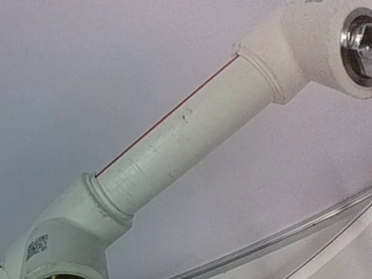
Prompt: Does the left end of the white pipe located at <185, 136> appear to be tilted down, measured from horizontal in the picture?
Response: yep

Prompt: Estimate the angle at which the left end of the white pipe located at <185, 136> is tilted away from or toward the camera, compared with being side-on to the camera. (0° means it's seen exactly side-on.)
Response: away from the camera by 1 degree

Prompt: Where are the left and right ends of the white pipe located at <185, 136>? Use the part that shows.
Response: <110, 198> and <261, 73>

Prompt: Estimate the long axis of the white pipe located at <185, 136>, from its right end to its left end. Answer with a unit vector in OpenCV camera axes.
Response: [-0.77, 0.64, 0.02]

